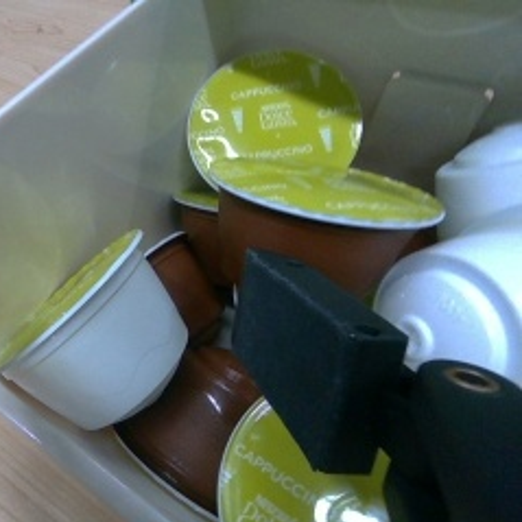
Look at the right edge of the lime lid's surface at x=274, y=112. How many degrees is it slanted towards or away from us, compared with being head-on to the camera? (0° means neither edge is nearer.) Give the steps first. Normal (right, down, forward): (0.16, -0.17, -0.97)
Result: 10 deg away
